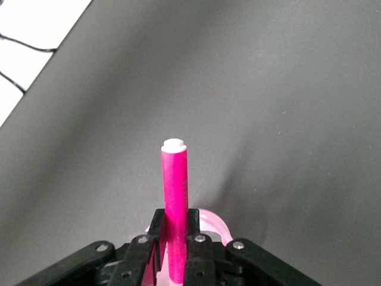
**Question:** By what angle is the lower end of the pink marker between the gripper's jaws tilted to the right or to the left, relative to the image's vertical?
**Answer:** 1° right

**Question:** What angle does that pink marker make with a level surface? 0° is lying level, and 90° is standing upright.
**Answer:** 27°

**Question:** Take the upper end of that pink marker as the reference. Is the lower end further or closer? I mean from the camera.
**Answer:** further

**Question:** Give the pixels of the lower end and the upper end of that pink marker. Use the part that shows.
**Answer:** (x=177, y=283) and (x=175, y=139)

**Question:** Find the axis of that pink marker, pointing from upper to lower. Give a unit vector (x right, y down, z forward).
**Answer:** [0.00, 0.97, 0.24]

